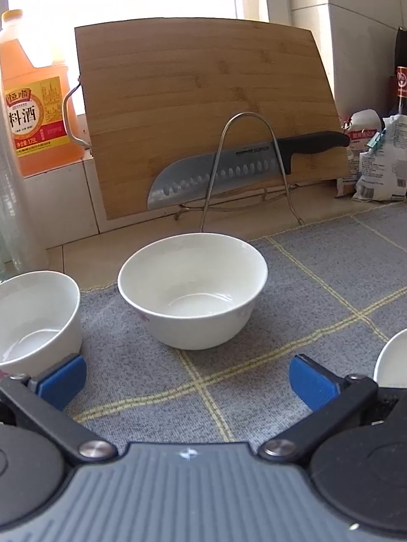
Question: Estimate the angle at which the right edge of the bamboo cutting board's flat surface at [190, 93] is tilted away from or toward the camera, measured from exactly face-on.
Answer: away by 19 degrees

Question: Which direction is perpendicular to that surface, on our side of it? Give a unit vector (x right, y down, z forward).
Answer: (0.33, 0.13, -0.93)

